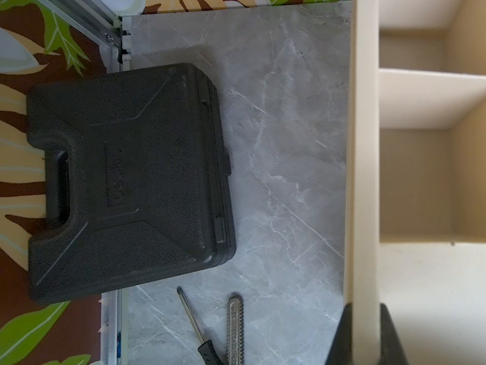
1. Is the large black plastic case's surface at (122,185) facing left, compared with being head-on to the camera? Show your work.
Normal (right, down, forward): x=-0.35, y=-0.15, z=-0.92
Result: yes
